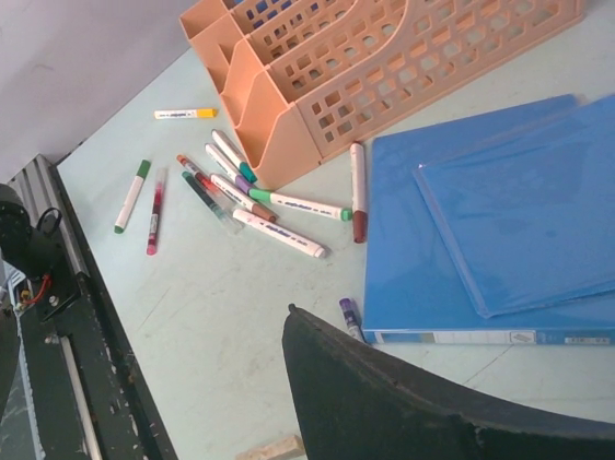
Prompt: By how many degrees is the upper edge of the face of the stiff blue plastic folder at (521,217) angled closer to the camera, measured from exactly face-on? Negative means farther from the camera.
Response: -38

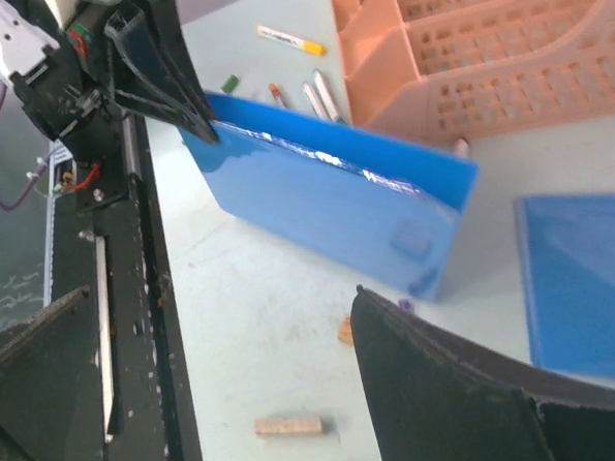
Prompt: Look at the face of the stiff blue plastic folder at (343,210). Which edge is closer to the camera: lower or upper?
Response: upper

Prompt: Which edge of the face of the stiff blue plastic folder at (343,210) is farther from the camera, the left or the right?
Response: left

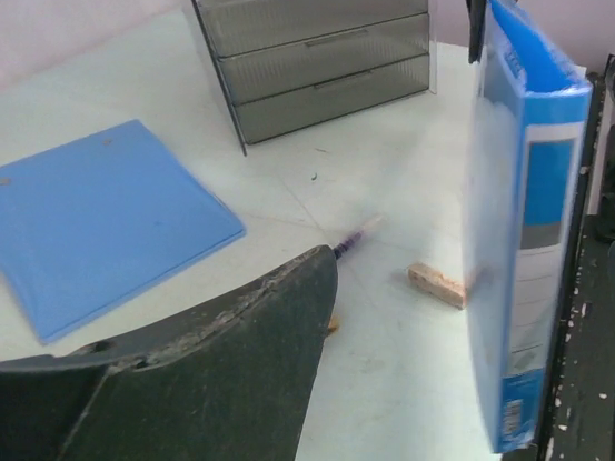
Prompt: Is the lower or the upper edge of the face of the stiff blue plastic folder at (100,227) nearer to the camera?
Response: lower

